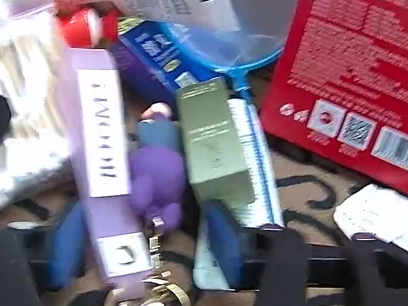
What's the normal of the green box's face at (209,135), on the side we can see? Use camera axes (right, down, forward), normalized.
[-0.15, -0.68, -0.72]
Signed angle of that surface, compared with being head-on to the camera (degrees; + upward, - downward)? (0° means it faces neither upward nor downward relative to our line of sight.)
45
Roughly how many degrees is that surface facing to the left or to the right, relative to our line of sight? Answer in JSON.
{"direction": "left", "degrees": 11}
